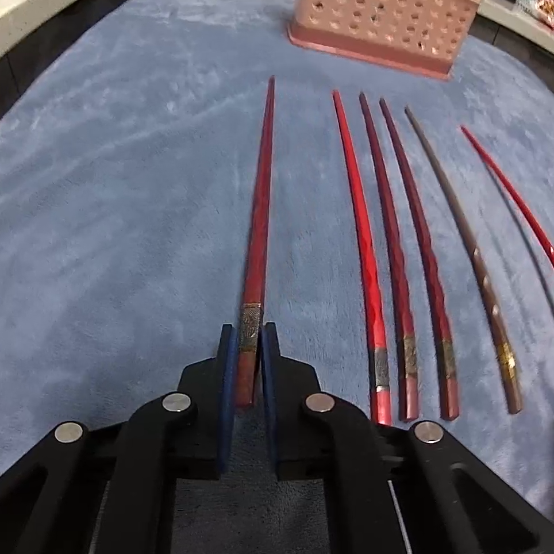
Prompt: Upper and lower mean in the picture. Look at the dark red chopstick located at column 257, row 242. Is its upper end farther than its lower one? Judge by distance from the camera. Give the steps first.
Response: Ends: upper column 271, row 77; lower column 243, row 407
Axis, lower to upper (right, down, forward): [0.04, -0.87, 0.49]
Result: yes

